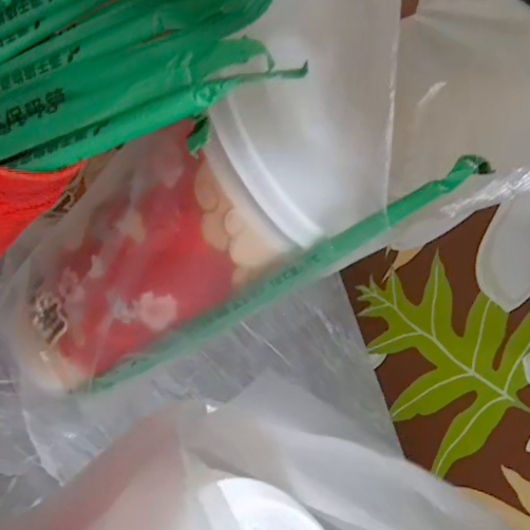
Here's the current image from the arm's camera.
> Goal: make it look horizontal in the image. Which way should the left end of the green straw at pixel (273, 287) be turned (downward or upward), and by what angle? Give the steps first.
Ends: left (84, 397); right (488, 162)
Result: turn it 30 deg upward
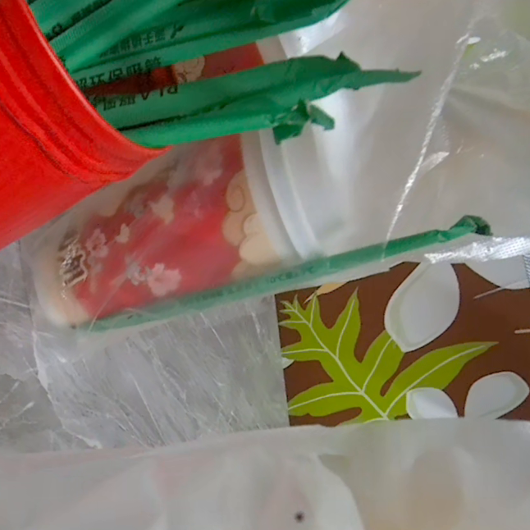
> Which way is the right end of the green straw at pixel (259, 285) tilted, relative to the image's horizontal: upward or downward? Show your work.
Ends: right (490, 225); left (81, 331)
Result: upward
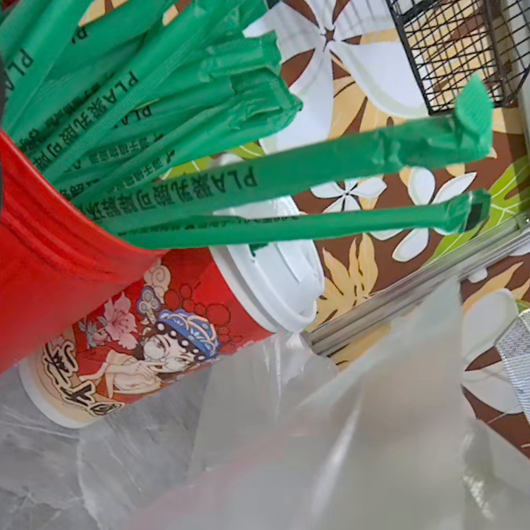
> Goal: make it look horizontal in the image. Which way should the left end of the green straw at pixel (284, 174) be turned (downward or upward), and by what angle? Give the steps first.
Ends: left (85, 222); right (492, 124)
Result: turn it 13 deg upward
